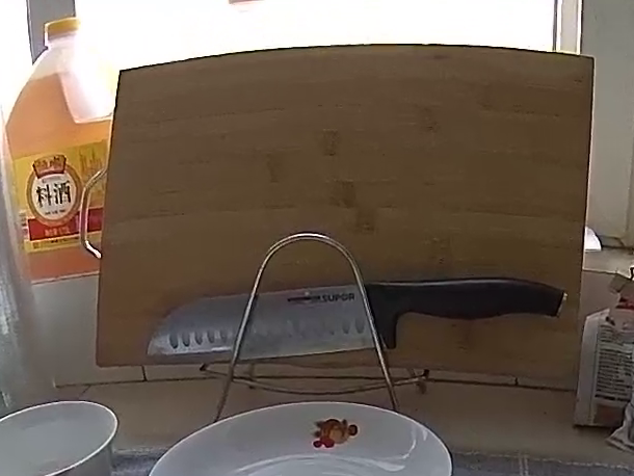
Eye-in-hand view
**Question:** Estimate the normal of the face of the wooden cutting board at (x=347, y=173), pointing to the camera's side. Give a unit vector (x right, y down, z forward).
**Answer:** [-0.24, -0.18, -0.96]

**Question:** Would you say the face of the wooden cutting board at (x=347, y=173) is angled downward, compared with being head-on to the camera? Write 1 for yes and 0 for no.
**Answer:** 0

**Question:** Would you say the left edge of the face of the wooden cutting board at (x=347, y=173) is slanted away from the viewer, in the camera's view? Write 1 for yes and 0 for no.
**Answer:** 1

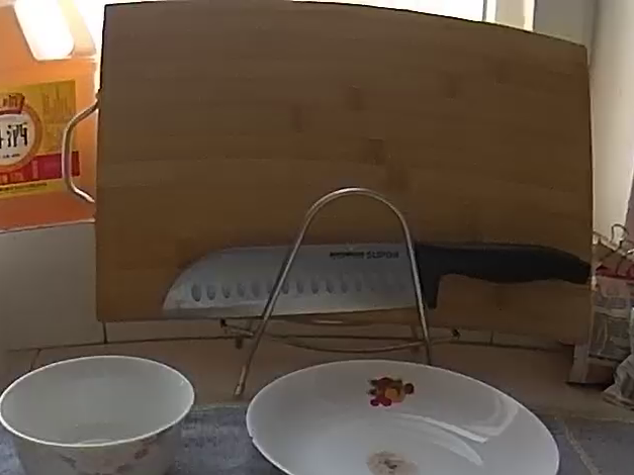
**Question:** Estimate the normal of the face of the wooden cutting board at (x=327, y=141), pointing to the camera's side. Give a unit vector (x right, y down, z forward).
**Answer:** [0.12, -0.15, -0.98]

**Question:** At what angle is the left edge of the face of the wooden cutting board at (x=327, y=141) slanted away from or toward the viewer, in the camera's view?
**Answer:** Toward by 8°

